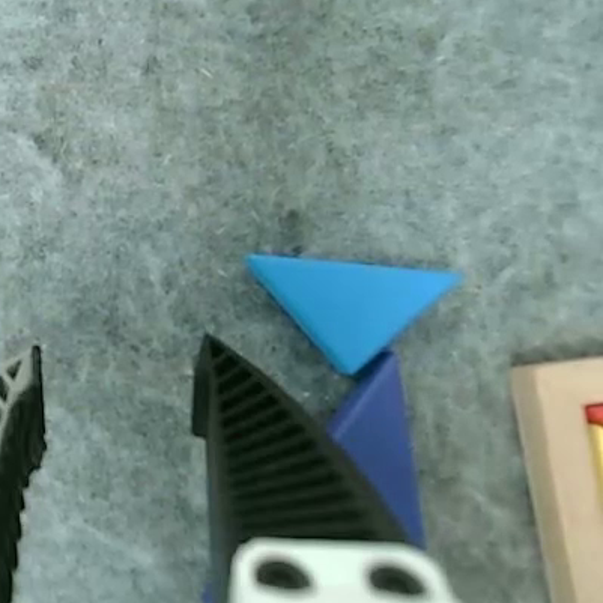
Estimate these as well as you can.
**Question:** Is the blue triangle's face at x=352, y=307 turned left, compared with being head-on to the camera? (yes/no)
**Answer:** No

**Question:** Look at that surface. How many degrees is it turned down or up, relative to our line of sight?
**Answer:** Up by 7 degrees

